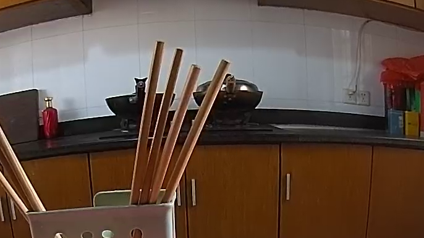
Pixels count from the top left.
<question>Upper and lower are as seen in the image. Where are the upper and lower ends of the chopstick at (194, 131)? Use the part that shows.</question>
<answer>(226, 60) and (164, 203)</answer>
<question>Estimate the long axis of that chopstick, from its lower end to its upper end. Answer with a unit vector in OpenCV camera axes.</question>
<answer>(0.40, -0.91, -0.08)</answer>
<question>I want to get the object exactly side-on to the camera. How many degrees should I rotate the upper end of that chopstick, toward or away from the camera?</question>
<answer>Turn it away from the camera by 7°</answer>
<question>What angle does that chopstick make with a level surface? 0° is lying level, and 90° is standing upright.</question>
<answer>65°</answer>
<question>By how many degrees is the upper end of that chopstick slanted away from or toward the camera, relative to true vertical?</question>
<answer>Toward by 5°</answer>
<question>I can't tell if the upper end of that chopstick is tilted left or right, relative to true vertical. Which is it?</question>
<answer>Right</answer>
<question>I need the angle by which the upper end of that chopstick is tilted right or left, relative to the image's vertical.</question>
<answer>Right by 24°</answer>
